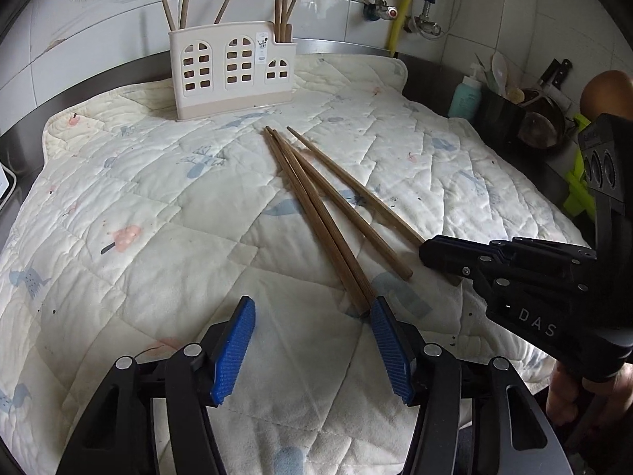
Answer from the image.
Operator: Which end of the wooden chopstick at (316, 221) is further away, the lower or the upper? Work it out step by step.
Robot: Ends: upper (264, 129); lower (366, 313)
Axis, lower to upper (right, down, forward): x=-0.37, y=-0.71, z=0.60
Result: The upper end
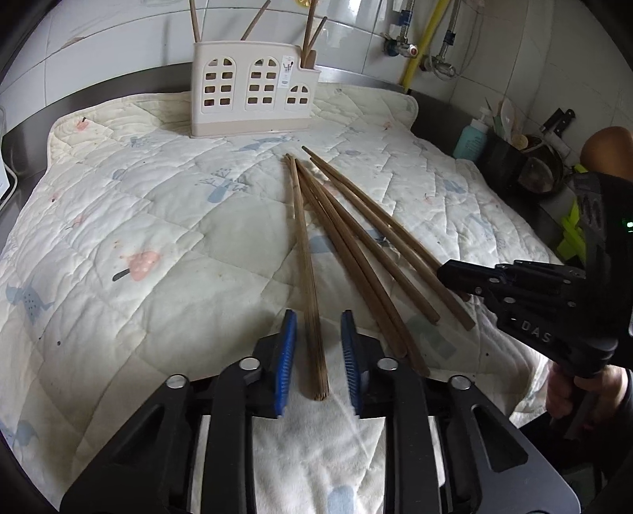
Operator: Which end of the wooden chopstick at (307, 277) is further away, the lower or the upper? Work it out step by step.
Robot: Ends: upper (292, 153); lower (323, 400)
Axis, lower to upper (right, down, forward): x=-0.12, y=-0.75, z=0.65
Result: The upper end
